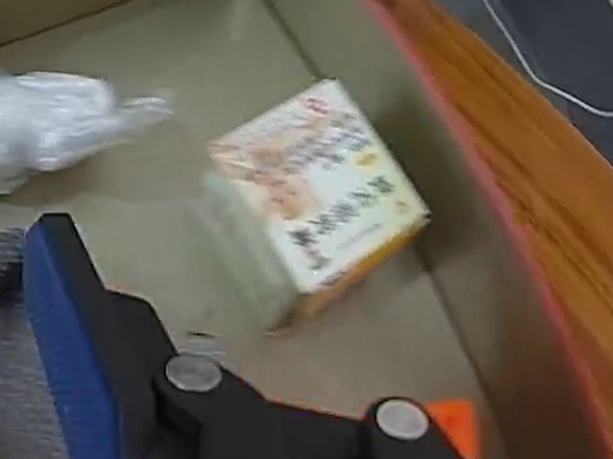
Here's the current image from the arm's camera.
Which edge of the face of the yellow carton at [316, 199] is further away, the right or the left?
Right.
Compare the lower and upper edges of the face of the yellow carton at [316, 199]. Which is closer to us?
Lower.
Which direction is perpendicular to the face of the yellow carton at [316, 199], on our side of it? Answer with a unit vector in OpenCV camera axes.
[0.24, -0.36, -0.90]
